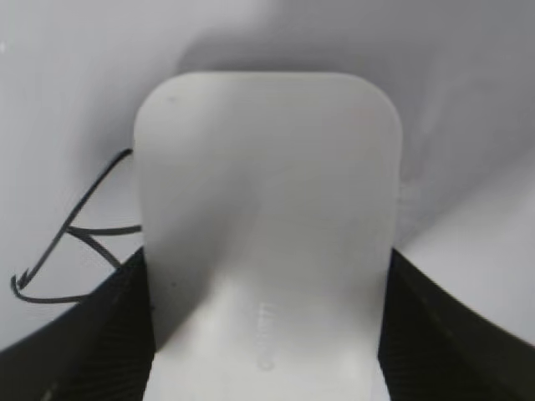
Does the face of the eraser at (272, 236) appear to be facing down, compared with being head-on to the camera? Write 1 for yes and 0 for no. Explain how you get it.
Normal (right, down, forward): (-0.01, 0.26, -0.97)
Result: 1
